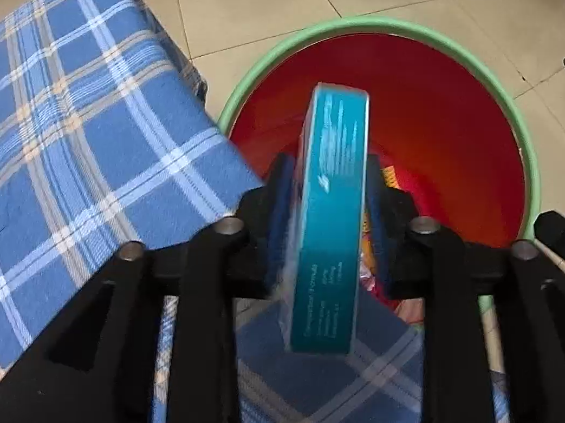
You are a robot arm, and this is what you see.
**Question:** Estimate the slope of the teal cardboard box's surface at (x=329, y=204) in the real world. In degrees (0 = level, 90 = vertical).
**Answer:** 3 degrees

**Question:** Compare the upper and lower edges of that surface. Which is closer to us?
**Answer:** the lower edge

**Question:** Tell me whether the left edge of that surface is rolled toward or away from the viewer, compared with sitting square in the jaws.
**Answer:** toward the viewer

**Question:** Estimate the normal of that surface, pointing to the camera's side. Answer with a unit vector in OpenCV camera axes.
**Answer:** [0.04, -0.24, -0.97]

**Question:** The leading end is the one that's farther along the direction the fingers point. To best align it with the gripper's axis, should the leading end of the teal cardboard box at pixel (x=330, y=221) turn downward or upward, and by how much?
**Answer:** turn it 37 degrees downward

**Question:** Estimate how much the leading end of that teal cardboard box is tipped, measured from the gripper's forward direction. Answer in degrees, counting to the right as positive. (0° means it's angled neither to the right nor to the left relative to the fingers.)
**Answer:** 6

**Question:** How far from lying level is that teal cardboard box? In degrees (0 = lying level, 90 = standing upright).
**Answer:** 1 degree

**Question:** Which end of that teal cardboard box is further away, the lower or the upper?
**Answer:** the upper end

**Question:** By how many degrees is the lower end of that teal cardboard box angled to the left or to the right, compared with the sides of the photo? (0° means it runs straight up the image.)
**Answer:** 5 degrees to the left

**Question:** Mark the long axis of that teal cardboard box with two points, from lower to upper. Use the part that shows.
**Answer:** (x=318, y=354) and (x=341, y=85)

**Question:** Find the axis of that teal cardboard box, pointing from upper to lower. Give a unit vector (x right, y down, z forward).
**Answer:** [-0.14, 0.96, -0.24]

